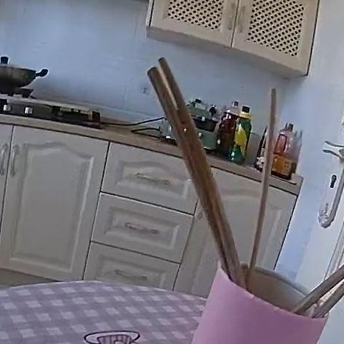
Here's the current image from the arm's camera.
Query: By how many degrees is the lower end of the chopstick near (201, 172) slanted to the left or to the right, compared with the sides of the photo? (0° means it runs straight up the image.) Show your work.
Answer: Ends: lower (237, 288); upper (154, 60)
Result: 20° right
